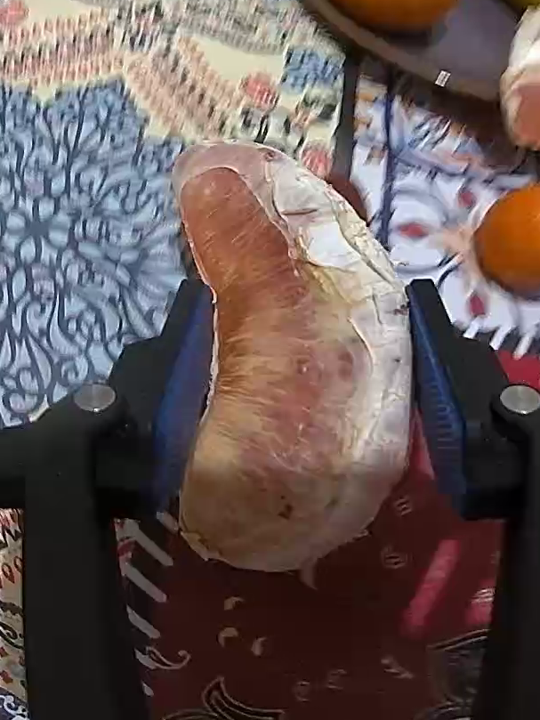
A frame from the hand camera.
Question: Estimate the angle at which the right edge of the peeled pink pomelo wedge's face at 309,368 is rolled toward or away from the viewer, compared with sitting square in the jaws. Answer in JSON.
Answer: {"direction": "toward", "degrees": 21}

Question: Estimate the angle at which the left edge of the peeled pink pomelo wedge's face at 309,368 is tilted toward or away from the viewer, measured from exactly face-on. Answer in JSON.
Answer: {"direction": "away", "degrees": 20}

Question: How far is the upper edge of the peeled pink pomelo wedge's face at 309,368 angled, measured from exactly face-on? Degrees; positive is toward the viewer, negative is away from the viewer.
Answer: -8

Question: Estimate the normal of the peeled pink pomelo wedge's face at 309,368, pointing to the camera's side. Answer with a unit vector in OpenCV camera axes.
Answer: (-0.41, -0.15, -0.90)

